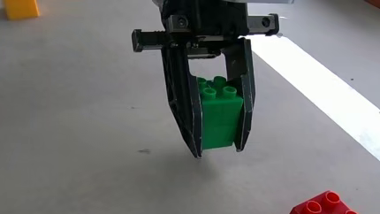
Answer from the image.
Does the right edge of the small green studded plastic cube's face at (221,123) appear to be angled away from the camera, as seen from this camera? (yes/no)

Yes.

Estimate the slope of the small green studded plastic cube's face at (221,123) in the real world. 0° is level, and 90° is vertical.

76°.

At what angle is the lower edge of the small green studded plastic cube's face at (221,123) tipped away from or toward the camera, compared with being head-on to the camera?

26° away from the camera.

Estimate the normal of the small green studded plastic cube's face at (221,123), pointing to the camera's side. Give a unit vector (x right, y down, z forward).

x=0.19, y=0.38, z=-0.91

